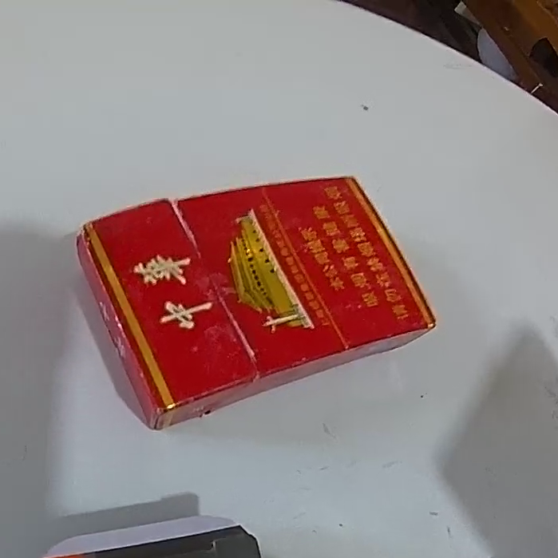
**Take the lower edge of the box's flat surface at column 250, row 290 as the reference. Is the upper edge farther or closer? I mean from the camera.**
Farther

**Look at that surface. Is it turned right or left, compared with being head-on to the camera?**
Right

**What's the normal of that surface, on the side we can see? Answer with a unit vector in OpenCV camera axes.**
x=0.33, y=-0.50, z=-0.80

